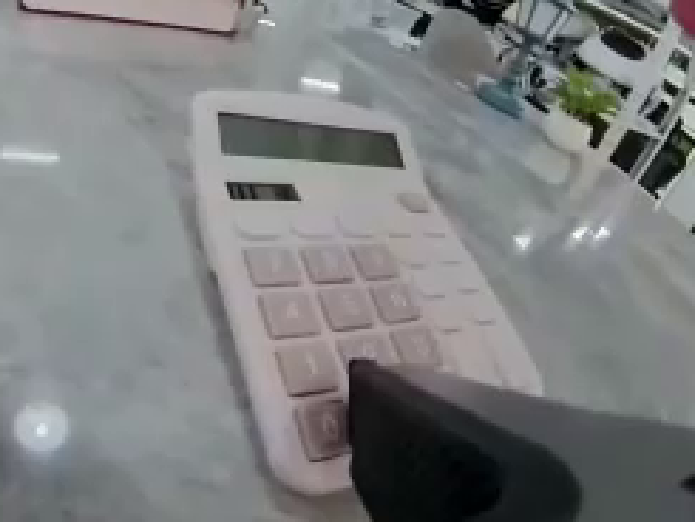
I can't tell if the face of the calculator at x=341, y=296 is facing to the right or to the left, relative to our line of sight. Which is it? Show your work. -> Normal (right, down, forward): (0.49, -0.55, -0.67)
Result: Right
